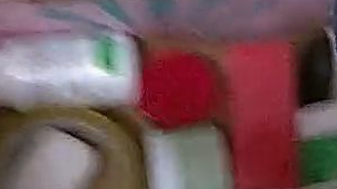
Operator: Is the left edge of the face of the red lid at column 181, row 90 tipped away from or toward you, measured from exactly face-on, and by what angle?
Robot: 8 deg toward me
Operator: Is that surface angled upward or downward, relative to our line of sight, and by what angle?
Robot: 10 deg upward
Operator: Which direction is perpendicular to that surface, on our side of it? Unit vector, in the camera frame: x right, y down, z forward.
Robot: (0.13, -0.17, -0.98)
